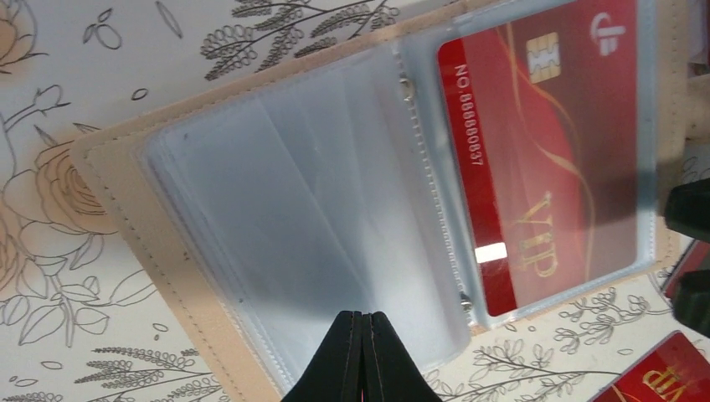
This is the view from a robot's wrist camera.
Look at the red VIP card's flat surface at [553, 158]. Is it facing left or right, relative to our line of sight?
Right

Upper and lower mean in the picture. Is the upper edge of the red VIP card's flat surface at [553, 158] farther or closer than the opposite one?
Closer

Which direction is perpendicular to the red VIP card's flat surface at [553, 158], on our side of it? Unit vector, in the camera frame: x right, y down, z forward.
[0.17, 0.33, -0.93]

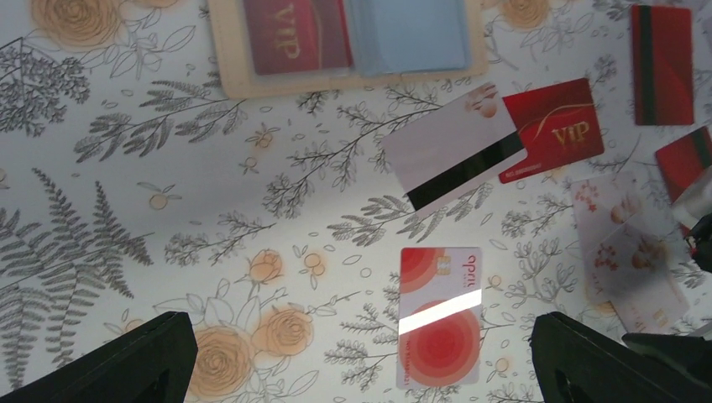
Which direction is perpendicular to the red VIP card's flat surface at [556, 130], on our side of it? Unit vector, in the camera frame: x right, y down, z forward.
[0.21, 0.00, -0.98]

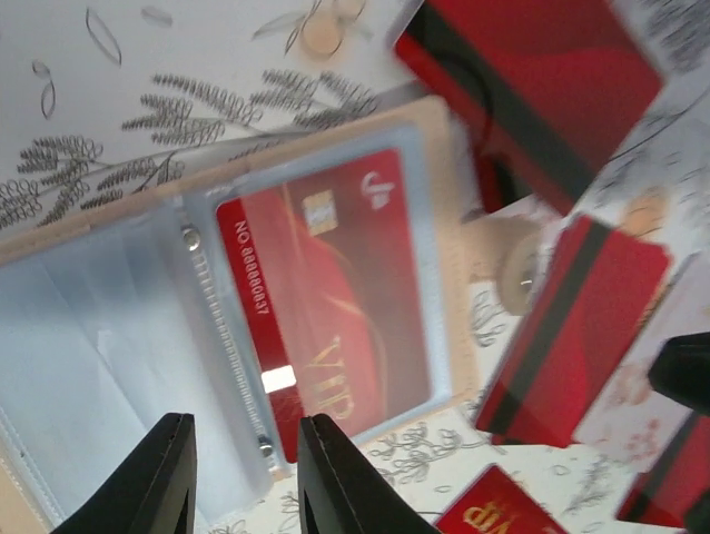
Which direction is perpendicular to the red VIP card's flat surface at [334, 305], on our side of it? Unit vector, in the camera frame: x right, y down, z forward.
[0.48, 0.27, -0.83]

